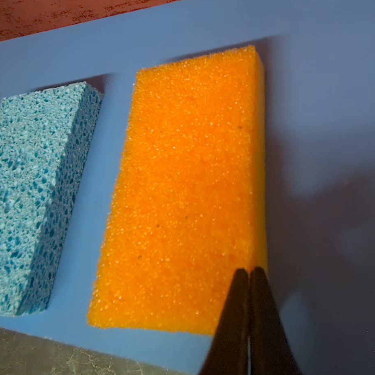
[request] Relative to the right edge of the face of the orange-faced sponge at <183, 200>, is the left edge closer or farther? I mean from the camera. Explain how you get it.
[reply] Normal (right, down, forward): (-0.47, -0.26, -0.84)
Result: farther
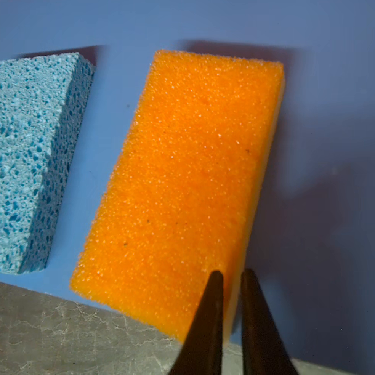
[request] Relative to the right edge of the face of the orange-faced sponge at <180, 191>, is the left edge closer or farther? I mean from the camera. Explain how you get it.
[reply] Normal (right, down, forward): (-0.35, -0.17, -0.92)
Result: farther
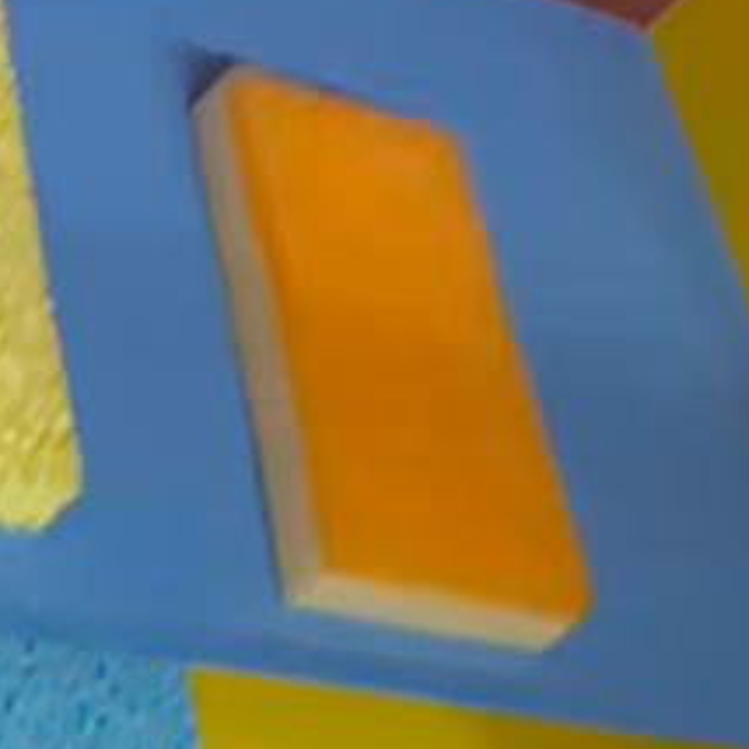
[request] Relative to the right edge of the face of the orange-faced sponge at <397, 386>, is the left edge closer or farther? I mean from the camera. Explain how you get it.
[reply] Normal (right, down, forward): (0.57, -0.50, -0.66)
Result: closer
